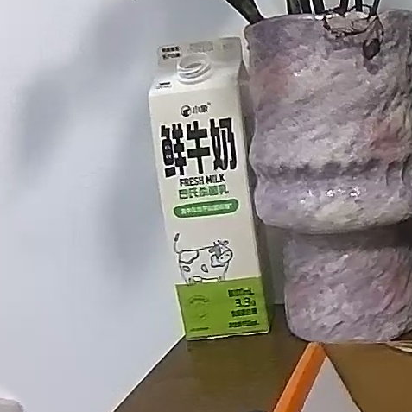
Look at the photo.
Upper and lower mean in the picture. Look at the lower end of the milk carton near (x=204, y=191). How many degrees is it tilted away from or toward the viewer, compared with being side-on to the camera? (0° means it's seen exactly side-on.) away from the viewer by 9°
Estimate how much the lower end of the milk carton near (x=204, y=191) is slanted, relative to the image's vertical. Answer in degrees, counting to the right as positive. 7
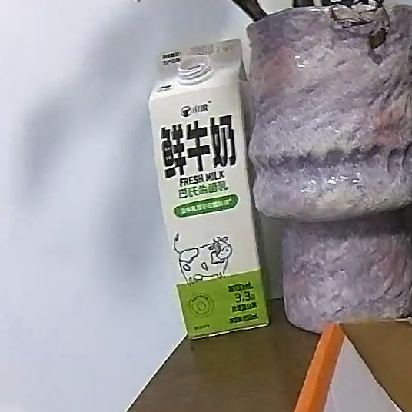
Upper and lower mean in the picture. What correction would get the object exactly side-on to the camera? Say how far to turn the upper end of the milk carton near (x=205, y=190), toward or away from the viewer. turn it away from the viewer by 8°
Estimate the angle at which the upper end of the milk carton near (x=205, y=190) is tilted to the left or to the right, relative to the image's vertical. to the left by 6°
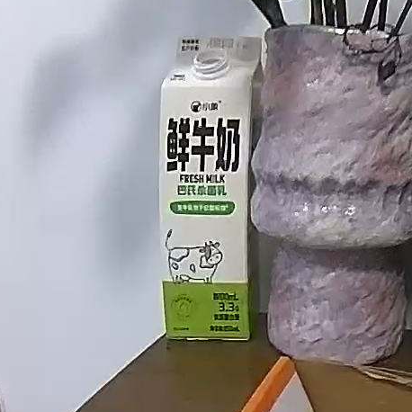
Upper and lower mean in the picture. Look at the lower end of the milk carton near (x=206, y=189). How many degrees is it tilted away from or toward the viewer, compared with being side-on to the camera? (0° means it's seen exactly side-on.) away from the viewer by 10°
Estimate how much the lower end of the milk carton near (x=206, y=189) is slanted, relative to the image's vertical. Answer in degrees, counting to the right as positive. 0
